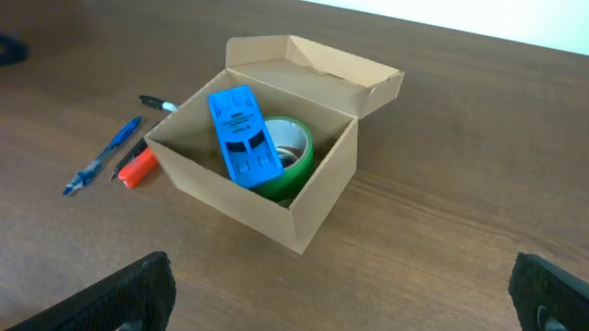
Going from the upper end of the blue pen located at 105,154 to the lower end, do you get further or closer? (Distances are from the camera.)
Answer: closer
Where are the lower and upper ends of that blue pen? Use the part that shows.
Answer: 67,196 and 139,116
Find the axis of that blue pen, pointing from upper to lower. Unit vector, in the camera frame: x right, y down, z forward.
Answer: (-0.38, 0.79, -0.49)
